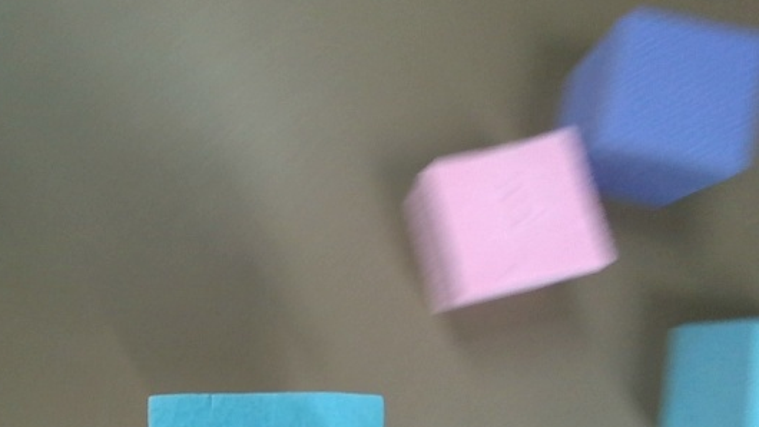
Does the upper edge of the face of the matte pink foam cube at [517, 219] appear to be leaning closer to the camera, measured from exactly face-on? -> no
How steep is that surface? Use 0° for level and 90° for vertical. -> 0°
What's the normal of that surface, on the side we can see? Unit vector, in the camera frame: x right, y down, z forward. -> [0.07, -0.24, -0.97]
